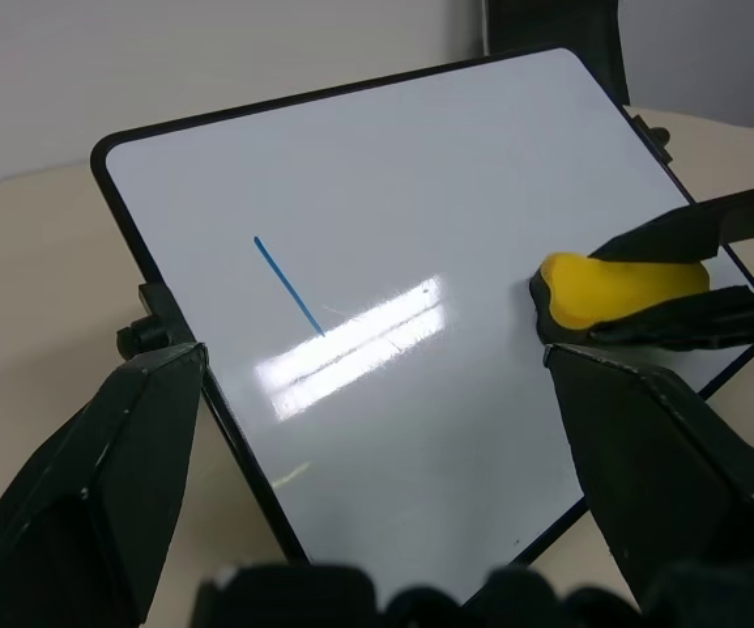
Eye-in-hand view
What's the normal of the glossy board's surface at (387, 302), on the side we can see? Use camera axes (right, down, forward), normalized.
x=0.38, y=-0.39, z=-0.84
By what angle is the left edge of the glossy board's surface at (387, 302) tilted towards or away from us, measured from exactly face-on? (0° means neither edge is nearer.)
26° towards.
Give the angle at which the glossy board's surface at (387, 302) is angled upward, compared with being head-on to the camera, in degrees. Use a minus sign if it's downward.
26
